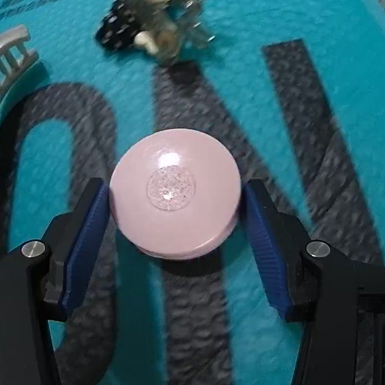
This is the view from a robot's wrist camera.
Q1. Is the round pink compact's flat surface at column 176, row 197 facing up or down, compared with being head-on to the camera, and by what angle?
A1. Up by 17 deg.

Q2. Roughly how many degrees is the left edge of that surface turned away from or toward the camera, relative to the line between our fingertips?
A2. Away by 12 deg.

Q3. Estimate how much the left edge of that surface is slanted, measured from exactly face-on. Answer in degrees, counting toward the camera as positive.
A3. -12

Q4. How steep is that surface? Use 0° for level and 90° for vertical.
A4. 1 deg.

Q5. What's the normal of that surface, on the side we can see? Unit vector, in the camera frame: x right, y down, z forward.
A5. x=-0.16, y=-0.30, z=-0.94

